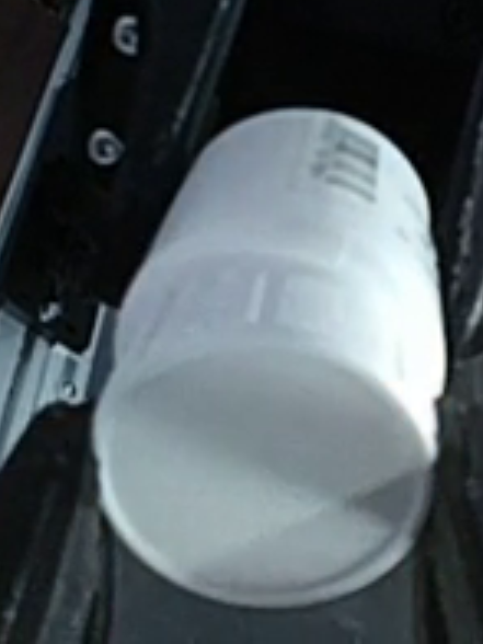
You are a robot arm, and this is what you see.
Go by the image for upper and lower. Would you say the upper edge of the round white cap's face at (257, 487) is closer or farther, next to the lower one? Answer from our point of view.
closer
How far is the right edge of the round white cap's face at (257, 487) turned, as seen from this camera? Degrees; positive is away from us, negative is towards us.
-7
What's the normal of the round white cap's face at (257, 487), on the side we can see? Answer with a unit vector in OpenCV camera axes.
(-0.11, 0.49, -0.87)
